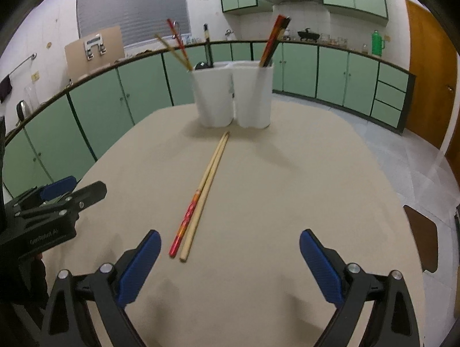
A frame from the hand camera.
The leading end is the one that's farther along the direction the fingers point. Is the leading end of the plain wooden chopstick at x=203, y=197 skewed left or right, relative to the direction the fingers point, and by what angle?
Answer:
Right by 11°
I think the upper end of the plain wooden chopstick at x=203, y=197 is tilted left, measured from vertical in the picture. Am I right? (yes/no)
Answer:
No
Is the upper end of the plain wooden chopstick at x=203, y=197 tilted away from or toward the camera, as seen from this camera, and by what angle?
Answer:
Away from the camera by 45°
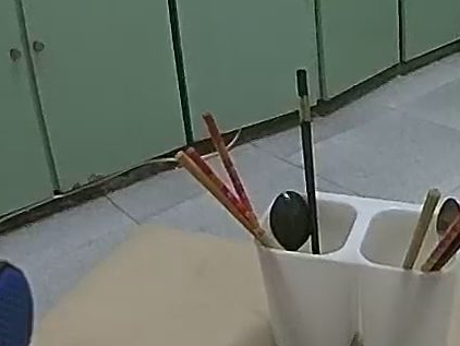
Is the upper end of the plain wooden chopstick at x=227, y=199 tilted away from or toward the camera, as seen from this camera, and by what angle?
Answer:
Toward the camera by 33°
